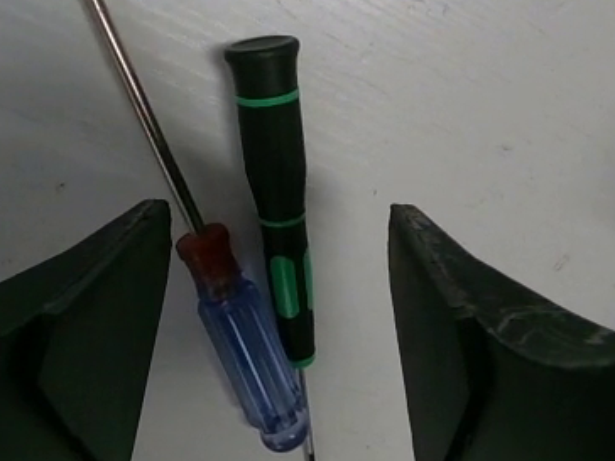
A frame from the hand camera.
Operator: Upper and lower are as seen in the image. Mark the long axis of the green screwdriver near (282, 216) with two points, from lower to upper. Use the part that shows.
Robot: (306, 406) and (261, 37)
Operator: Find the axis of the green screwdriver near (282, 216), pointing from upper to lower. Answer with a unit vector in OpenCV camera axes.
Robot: [0.09, 0.87, 0.49]
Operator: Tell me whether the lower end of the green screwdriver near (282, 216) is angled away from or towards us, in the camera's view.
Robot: away from us
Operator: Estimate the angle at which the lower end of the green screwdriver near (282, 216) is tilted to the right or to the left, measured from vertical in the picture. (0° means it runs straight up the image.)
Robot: to the right by 7 degrees
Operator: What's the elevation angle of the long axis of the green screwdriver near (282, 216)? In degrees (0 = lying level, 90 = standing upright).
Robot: 3 degrees
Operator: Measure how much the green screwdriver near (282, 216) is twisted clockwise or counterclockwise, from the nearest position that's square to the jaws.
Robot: counterclockwise by 6 degrees
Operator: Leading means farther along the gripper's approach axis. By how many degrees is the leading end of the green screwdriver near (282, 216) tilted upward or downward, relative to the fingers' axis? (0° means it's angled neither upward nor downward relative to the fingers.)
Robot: upward by 61 degrees
